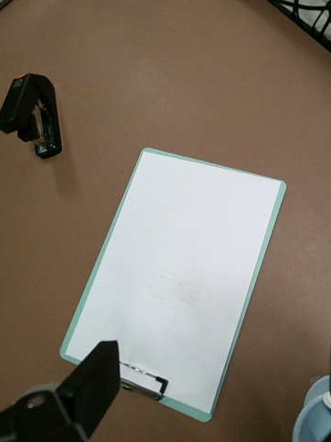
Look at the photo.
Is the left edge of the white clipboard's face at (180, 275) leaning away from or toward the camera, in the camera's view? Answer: Away from the camera.
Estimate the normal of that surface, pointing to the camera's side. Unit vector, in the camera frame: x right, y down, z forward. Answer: x=-0.41, y=-0.26, z=-0.88
